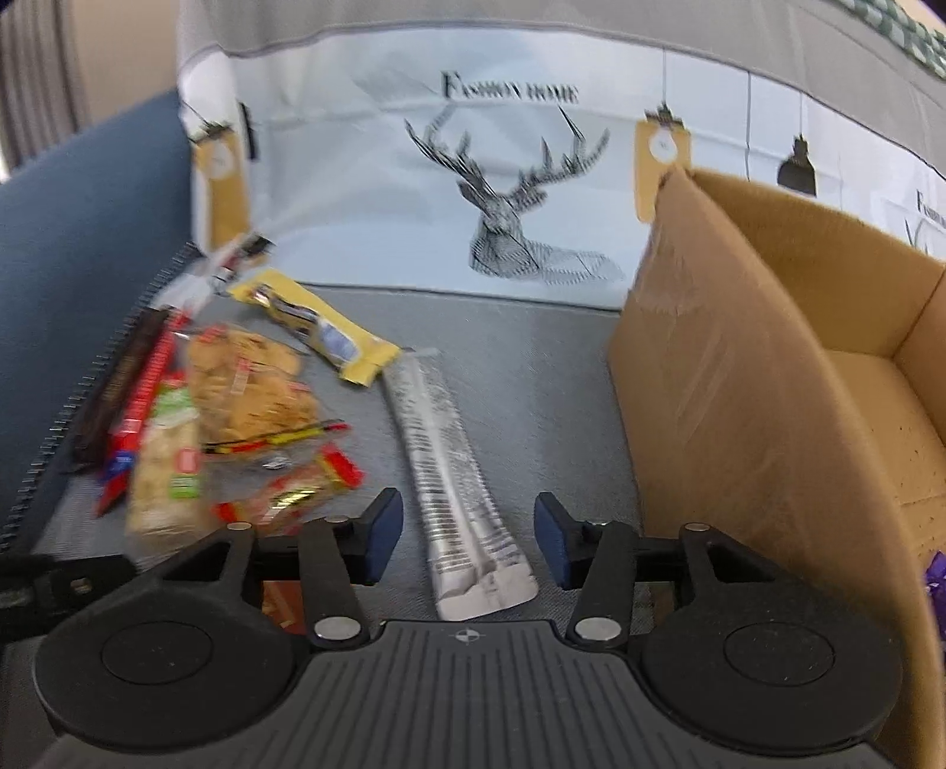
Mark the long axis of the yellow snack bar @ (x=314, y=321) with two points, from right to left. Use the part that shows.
(x=383, y=375) and (x=245, y=267)
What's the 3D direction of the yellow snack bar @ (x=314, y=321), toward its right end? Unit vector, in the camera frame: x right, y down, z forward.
(0.80, 0.59, -0.11)
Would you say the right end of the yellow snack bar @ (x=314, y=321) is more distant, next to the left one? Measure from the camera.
no
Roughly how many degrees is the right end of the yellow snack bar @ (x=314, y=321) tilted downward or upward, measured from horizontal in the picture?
down by 38 deg
